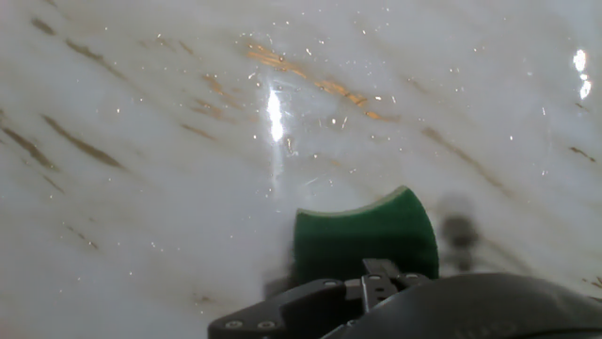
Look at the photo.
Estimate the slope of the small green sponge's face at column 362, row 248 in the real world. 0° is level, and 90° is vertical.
12 degrees.
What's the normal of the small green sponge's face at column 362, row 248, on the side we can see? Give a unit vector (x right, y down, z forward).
(-0.09, -0.19, -0.98)
